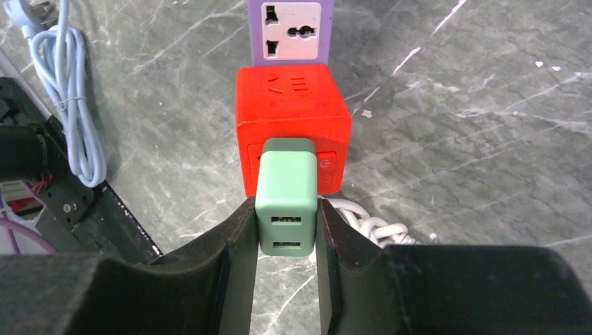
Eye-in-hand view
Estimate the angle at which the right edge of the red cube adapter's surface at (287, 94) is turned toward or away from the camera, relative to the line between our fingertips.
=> 3 degrees away from the camera
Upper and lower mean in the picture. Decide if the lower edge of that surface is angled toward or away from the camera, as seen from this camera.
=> toward the camera
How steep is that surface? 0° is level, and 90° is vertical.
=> 50 degrees
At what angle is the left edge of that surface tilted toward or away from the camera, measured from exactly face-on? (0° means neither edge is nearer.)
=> 2 degrees toward the camera
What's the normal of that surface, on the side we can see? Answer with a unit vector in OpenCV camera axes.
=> [0.04, -0.65, -0.76]
